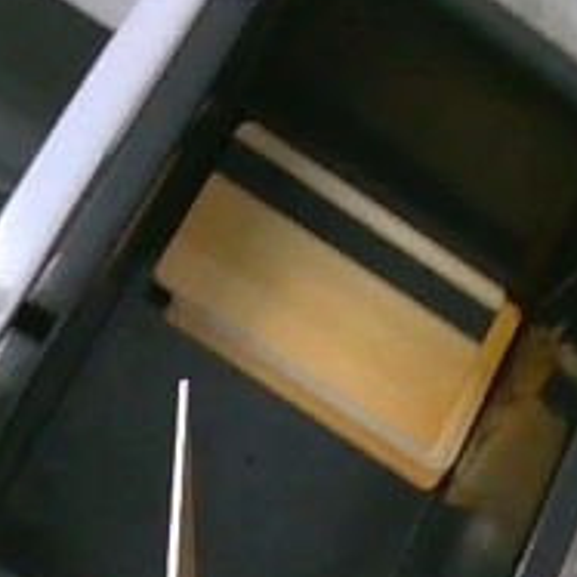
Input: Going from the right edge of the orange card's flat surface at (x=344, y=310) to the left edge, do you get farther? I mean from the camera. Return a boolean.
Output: false
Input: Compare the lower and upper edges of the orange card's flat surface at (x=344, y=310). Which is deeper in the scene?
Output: upper
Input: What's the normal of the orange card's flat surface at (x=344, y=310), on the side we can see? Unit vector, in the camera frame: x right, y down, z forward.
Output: [0.30, -0.40, -0.87]
